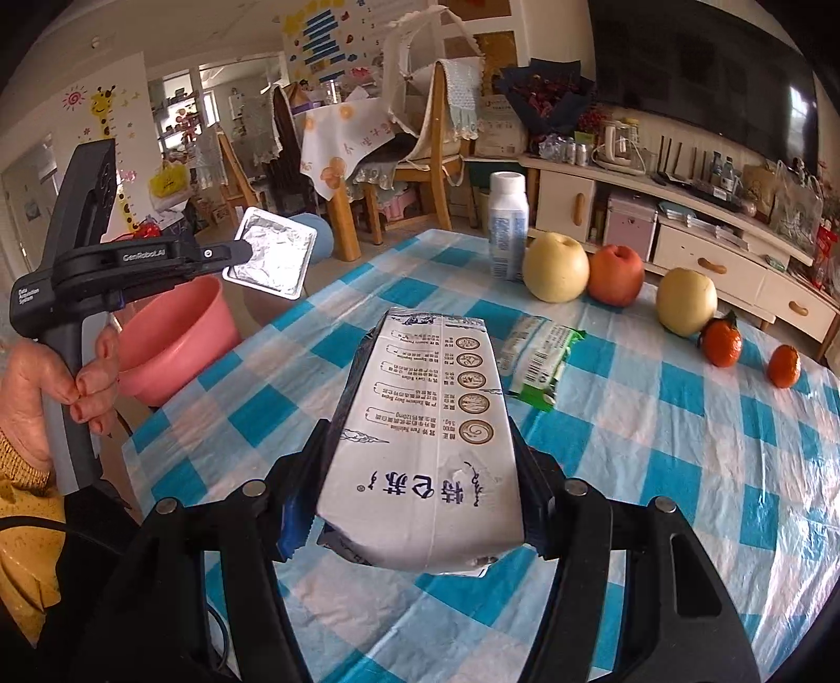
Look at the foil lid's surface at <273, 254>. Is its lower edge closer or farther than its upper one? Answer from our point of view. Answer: Closer.
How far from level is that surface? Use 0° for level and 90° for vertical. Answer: 58°.
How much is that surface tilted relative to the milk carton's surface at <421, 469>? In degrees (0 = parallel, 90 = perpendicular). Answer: 52°.
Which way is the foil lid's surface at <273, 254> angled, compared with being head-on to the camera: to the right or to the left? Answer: Right.
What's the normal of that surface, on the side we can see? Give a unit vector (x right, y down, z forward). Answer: (0.61, -0.08, -0.79)
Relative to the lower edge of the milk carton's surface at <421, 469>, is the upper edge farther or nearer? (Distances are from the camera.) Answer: Farther.
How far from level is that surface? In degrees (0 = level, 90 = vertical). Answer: 7°.
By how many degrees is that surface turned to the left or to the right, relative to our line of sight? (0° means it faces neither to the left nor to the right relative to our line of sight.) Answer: Right by 2°.
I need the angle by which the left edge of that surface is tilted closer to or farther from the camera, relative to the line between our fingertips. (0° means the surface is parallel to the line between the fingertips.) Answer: Closer by 1°.
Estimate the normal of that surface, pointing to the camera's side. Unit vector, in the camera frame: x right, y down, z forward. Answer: (0.03, -0.74, -0.67)
